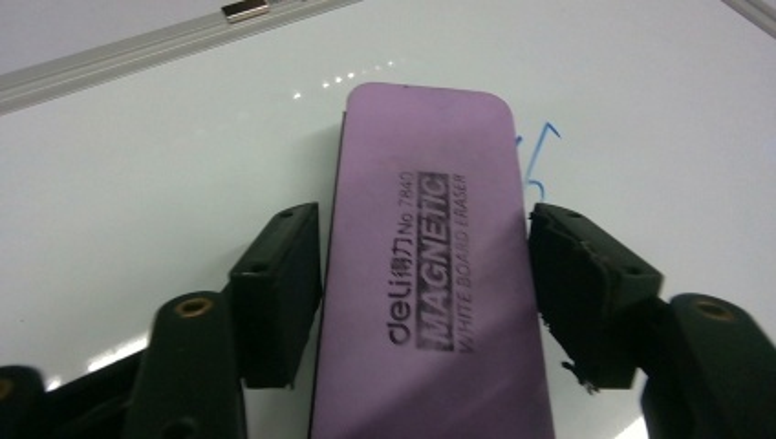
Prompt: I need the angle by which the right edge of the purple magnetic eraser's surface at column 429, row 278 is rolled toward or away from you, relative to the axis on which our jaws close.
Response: away from me by 4 degrees

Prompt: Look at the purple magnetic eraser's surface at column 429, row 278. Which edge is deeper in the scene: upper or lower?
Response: the upper edge

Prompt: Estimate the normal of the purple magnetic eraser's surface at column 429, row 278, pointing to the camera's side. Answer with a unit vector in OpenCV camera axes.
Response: x=0.07, y=-0.43, z=-0.90

